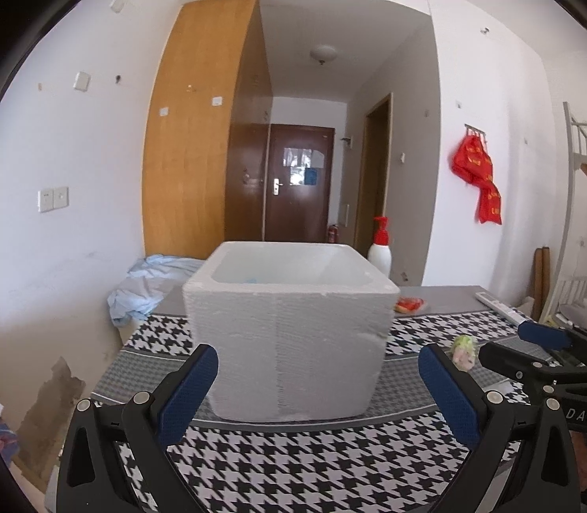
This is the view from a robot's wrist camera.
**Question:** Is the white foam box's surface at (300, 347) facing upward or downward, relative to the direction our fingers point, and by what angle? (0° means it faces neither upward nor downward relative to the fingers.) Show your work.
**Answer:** Normal (right, down, forward): x=0.07, y=0.27, z=-0.96
Fingers: x=0.08, y=-0.19, z=0.98
Result: Downward by 5°

